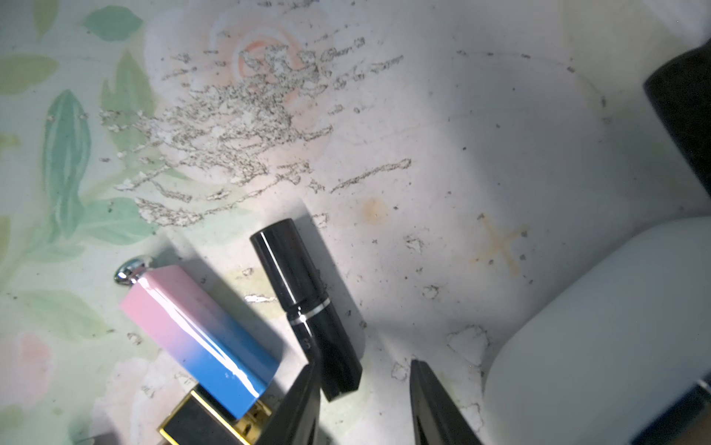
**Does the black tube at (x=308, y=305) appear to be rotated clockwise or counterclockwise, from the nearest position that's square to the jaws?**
counterclockwise

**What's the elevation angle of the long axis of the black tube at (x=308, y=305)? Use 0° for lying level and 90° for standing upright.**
0 deg

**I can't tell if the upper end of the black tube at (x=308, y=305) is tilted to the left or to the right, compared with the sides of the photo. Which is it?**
to the left

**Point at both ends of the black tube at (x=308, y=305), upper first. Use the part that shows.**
(x=270, y=225) and (x=350, y=393)

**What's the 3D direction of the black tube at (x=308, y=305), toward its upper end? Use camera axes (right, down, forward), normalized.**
[-0.44, -0.90, -0.01]

